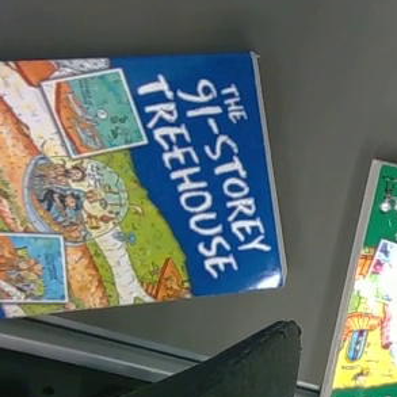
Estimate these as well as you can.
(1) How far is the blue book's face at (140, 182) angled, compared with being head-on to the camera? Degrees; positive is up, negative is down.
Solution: -9
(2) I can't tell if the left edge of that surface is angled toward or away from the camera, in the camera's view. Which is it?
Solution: Away
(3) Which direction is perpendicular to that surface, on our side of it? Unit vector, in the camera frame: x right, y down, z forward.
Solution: (-0.19, 0.18, -0.97)
